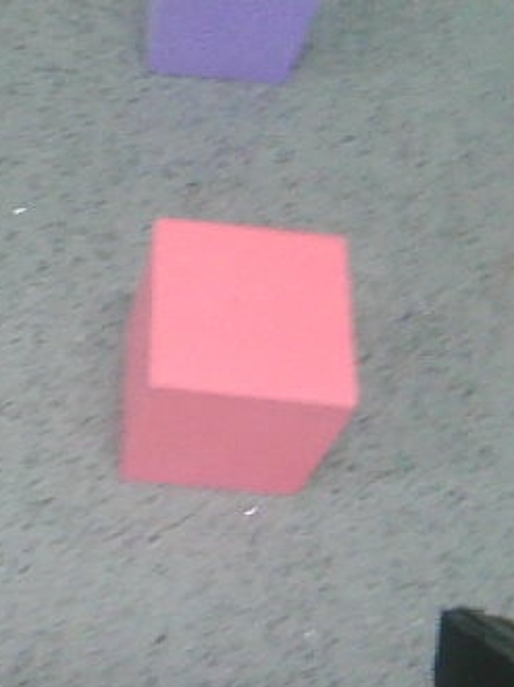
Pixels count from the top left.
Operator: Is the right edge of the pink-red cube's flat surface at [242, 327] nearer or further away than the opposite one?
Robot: further away
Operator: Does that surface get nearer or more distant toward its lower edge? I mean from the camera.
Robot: nearer
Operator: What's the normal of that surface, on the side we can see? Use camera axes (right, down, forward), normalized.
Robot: (0.23, -0.55, -0.80)
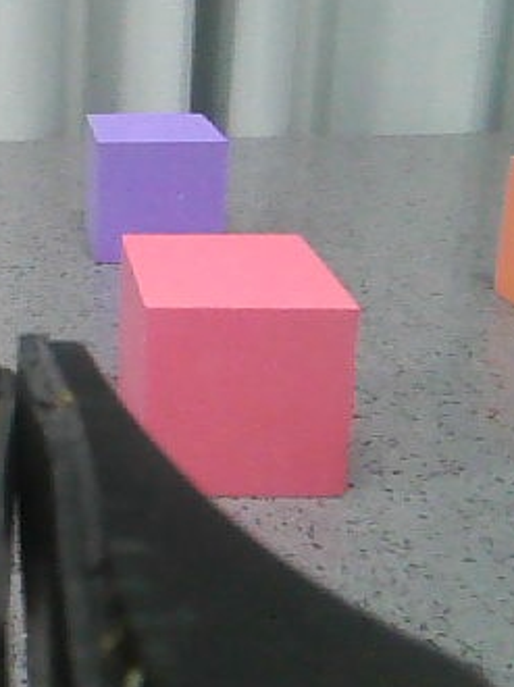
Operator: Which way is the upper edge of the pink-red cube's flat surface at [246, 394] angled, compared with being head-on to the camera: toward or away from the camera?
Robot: toward
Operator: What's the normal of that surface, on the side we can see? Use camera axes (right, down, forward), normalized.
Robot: (0.19, 0.46, -0.87)
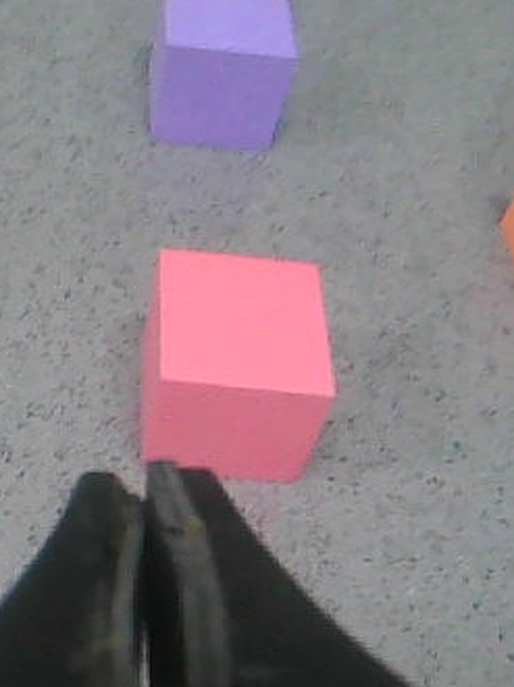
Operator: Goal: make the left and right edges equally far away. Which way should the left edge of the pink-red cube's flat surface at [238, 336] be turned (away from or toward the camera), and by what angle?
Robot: turn it 14 deg away from the camera
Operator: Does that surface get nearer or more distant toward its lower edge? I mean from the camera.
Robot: nearer
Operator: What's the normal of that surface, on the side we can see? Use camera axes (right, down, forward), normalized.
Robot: (0.21, -0.61, -0.76)
